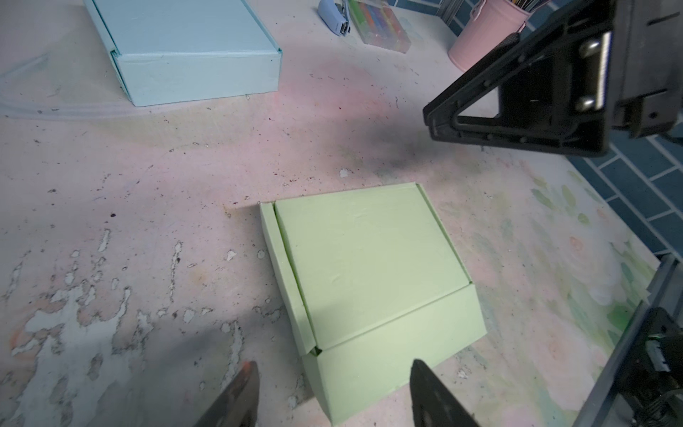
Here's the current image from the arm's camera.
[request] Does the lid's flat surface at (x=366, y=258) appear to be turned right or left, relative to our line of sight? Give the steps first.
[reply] Normal (right, down, forward): x=0.35, y=-0.52, z=-0.78
Result: right
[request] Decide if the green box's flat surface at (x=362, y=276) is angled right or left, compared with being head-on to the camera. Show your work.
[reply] Normal (right, down, forward): x=0.35, y=-0.51, z=-0.79
Result: right
